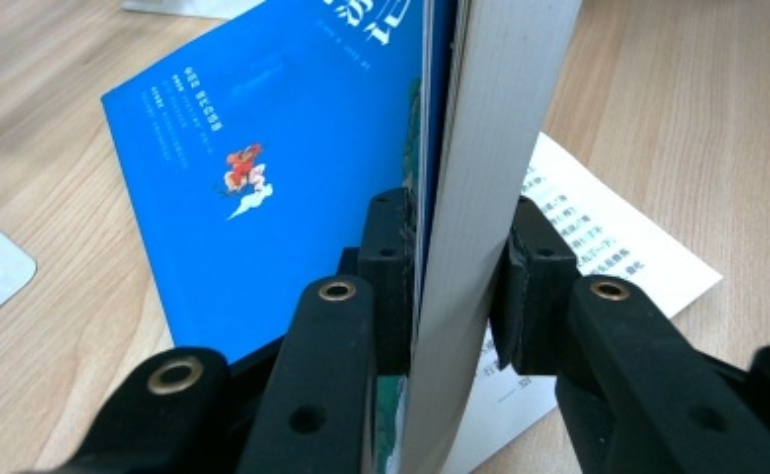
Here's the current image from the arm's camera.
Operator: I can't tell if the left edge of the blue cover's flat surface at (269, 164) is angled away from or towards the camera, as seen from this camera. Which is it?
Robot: Away.
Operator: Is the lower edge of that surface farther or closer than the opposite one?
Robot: Closer.
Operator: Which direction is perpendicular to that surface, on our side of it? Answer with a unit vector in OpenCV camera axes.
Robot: (-0.34, -0.36, -0.87)
